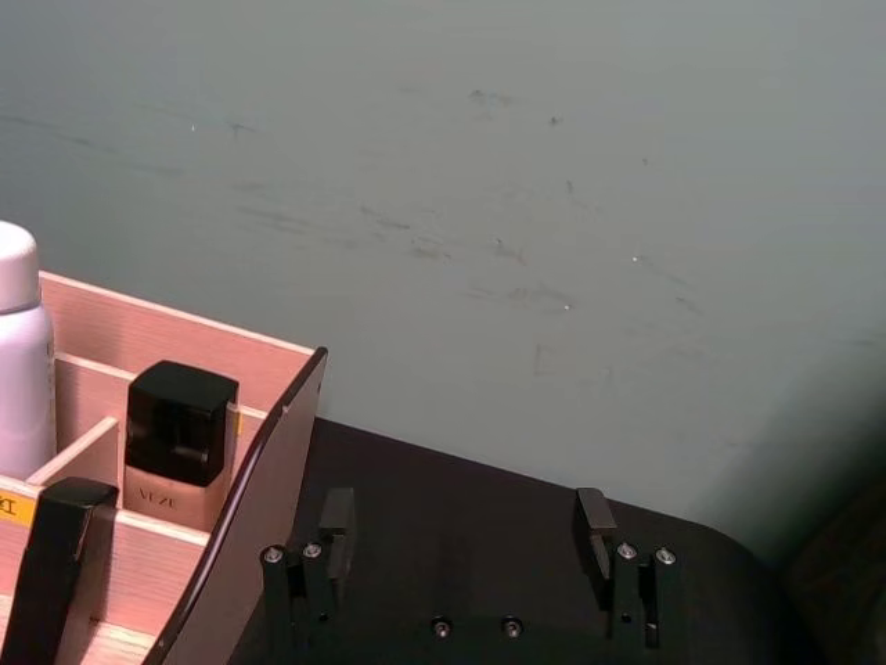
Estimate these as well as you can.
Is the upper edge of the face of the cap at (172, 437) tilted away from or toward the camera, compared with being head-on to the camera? Toward the camera
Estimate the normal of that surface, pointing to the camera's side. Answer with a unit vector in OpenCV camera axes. x=-0.06, y=0.38, z=-0.92
